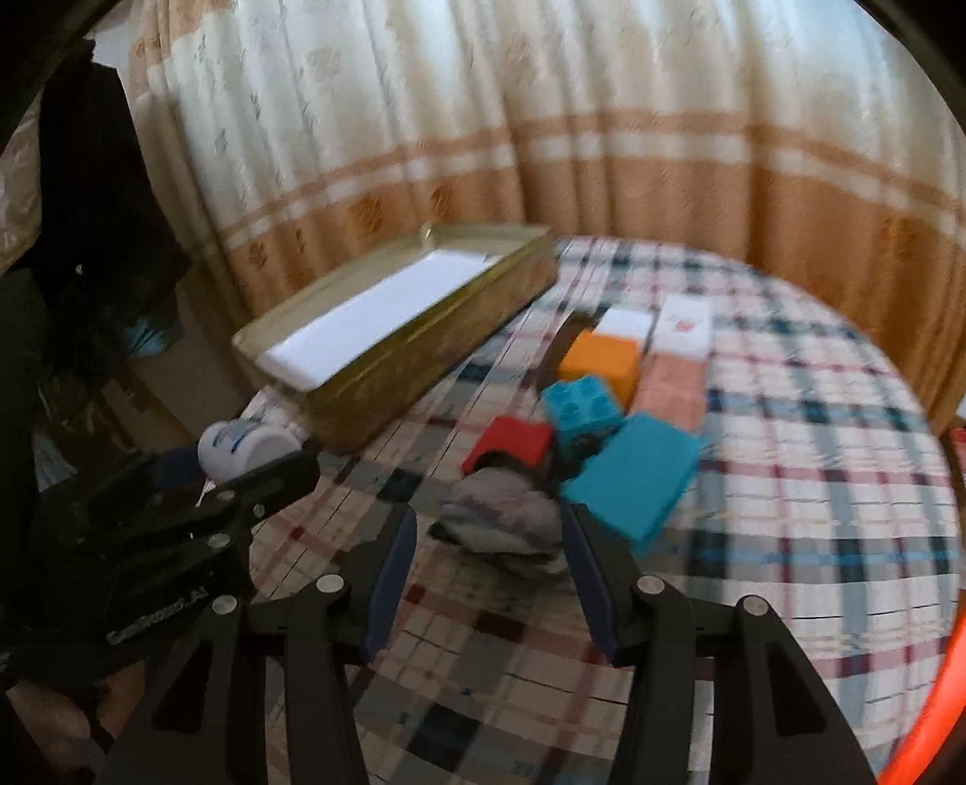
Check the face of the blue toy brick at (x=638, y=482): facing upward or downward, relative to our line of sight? Up.
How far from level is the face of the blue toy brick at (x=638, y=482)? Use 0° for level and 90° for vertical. 1 deg.
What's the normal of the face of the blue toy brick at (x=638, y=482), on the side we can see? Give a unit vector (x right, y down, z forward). x=-0.19, y=-0.76, z=-0.62
